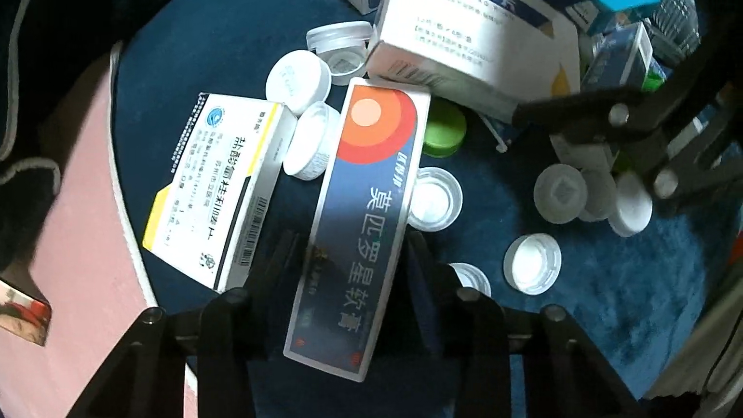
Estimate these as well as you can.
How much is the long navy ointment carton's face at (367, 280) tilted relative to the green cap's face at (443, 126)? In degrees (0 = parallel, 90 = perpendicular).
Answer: 5 deg
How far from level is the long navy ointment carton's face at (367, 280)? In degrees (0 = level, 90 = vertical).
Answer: 7 deg
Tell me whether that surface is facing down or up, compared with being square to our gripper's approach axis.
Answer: Up
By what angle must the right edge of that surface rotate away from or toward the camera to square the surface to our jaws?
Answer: Turn it away from the camera by 11 deg
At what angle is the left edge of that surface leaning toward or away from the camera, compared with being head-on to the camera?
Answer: Away from the camera by 8 deg
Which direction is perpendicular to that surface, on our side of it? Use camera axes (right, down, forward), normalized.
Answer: (-0.12, -0.08, -0.99)
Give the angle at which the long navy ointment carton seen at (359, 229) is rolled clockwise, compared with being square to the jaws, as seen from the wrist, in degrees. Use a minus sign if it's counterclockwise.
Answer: 15
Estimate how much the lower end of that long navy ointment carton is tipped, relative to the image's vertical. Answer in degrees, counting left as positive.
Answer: 14
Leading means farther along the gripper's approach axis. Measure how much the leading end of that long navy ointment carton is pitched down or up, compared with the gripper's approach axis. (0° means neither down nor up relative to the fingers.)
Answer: Up by 64 deg
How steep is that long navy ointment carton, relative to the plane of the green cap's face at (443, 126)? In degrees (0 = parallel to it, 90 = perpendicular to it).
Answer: 4 deg
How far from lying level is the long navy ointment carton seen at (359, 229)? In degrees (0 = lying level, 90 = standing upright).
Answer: 7 deg
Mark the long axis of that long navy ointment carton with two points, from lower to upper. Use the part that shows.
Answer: (322, 374) and (393, 82)
